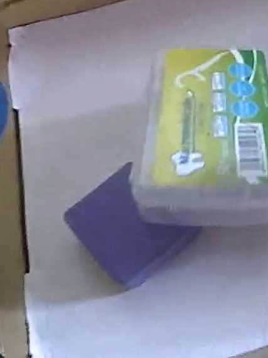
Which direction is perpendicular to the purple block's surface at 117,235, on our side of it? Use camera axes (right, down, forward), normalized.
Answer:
x=-0.20, y=-0.33, z=-0.92
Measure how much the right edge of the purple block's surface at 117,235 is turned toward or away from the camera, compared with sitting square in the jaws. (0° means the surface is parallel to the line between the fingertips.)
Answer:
Toward by 9 degrees.
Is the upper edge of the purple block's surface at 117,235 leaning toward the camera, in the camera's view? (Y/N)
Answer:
N
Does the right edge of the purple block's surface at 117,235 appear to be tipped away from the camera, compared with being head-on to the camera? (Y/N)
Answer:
N
